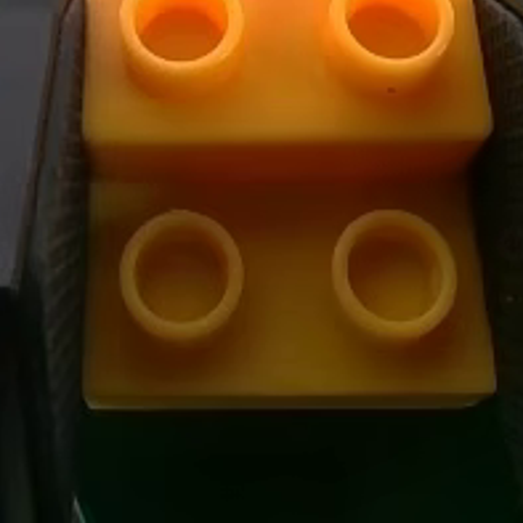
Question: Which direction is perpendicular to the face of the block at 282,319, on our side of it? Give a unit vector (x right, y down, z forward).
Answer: x=0.05, y=-0.06, z=-1.00

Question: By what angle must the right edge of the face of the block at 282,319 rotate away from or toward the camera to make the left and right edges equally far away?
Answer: Turn it toward the camera by 4 degrees

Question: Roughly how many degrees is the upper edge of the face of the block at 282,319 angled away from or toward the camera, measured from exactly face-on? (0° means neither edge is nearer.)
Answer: Away from the camera by 1 degree

